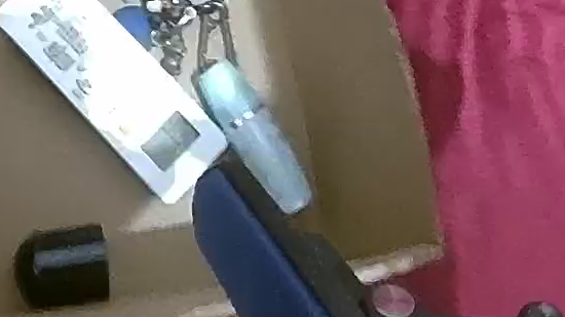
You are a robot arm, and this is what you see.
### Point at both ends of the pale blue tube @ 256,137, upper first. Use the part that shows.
206,66 and 304,210

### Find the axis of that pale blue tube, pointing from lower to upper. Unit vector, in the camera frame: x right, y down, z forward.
(-0.58, -0.81, -0.07)

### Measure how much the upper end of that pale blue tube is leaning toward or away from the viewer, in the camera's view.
toward by 1 degree

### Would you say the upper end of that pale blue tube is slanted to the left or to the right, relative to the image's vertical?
left

